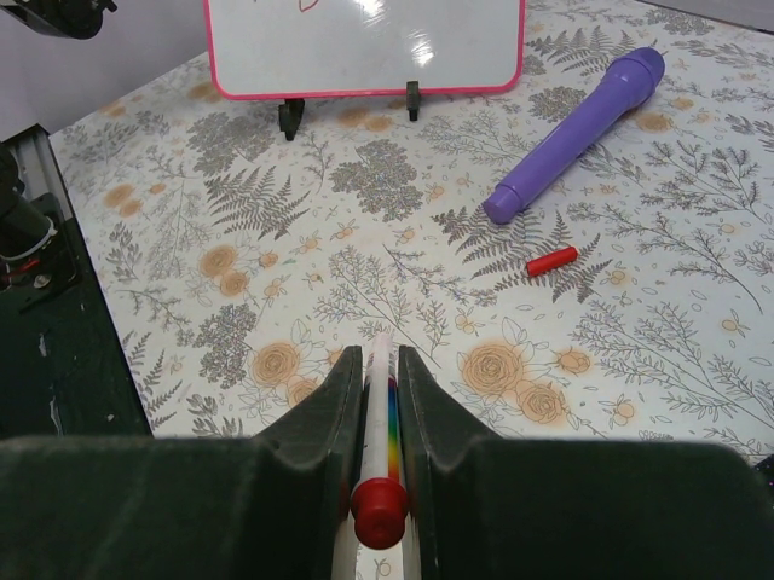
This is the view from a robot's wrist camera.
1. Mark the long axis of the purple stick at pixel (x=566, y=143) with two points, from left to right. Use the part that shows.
(x=489, y=217) and (x=660, y=54)
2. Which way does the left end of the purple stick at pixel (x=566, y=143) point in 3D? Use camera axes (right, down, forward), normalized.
[-0.71, 0.67, -0.23]
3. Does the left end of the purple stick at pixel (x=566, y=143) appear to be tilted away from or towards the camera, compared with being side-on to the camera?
Towards.
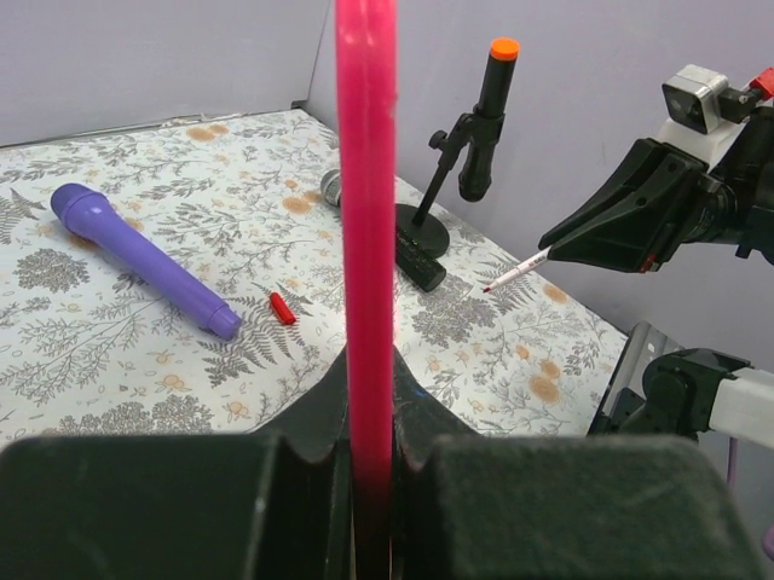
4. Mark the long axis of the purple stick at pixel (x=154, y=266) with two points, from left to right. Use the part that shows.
(x=57, y=189) and (x=237, y=333)
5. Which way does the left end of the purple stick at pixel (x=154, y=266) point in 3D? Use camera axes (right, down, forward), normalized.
[-0.80, -0.59, 0.13]
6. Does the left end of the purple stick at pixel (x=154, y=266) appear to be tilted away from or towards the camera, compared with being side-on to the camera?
Away.
